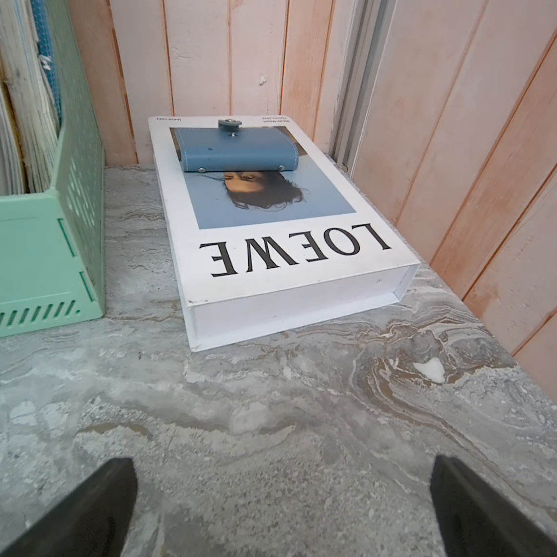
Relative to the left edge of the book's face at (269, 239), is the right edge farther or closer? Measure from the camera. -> farther
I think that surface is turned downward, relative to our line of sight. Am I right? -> no
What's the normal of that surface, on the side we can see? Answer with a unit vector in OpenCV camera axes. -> x=0.13, y=-0.72, z=-0.68
